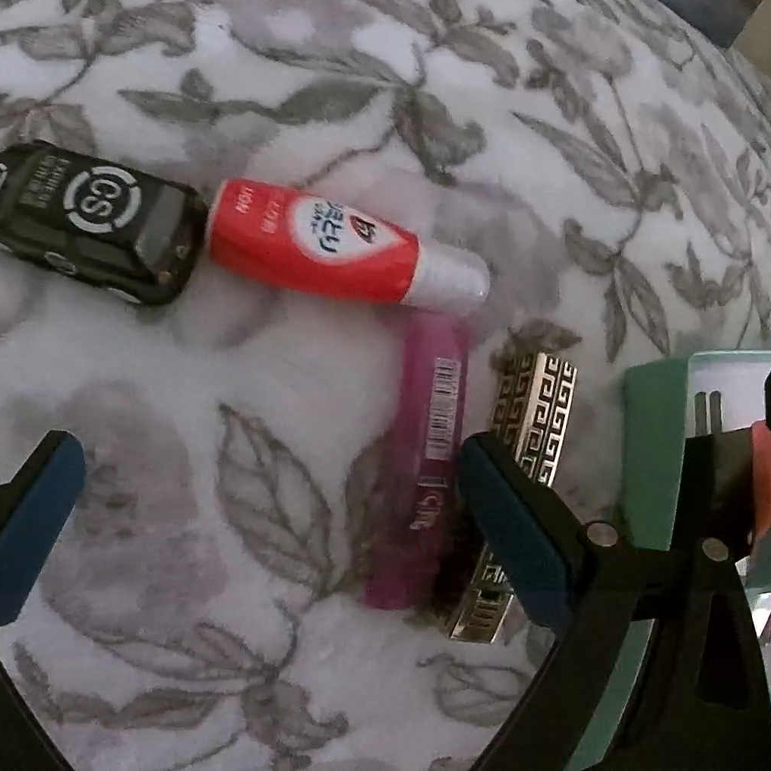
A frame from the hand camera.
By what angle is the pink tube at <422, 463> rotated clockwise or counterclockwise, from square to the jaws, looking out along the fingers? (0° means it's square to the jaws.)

10 deg clockwise

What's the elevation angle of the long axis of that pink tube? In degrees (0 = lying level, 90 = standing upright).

0 deg

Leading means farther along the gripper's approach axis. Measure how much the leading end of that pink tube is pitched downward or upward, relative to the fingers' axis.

61 deg upward

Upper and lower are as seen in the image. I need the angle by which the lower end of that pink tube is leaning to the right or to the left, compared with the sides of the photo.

8 deg to the left

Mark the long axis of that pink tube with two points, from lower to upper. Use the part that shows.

<394, 611> and <437, 313>

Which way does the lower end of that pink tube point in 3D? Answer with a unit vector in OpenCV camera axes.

x=-0.11, y=0.99, z=-0.10

